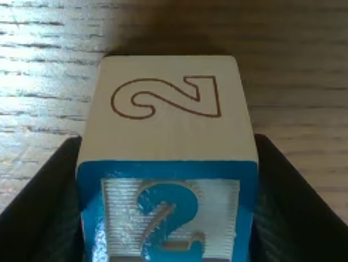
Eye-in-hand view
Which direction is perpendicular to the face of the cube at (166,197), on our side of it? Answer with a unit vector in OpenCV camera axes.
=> x=0.02, y=0.68, z=-0.74
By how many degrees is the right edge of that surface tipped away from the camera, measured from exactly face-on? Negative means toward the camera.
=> 0
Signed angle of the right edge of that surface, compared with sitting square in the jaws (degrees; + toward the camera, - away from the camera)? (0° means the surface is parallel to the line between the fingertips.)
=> 0
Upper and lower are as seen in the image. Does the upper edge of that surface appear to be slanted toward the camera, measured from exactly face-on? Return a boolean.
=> true
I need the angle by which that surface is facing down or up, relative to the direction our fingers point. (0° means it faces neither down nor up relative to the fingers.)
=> down by 3 degrees
